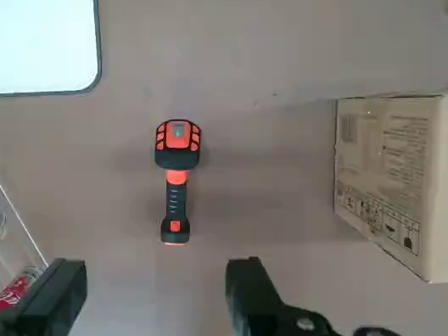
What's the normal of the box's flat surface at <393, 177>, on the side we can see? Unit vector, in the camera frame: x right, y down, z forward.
(-0.99, 0.05, -0.11)
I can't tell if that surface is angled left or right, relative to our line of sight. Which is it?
Left.
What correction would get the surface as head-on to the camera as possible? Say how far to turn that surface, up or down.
Turn it up by 6°.
